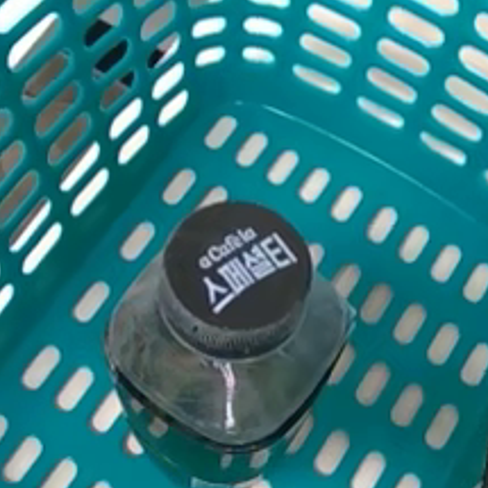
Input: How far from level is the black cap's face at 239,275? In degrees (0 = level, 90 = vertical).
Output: 1 degree
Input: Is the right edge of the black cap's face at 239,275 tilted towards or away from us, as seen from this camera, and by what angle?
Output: 6 degrees away from us
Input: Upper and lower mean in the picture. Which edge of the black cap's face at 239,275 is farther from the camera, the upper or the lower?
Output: the upper edge
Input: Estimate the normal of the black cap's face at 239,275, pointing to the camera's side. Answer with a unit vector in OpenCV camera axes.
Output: [0.10, -0.43, -0.90]
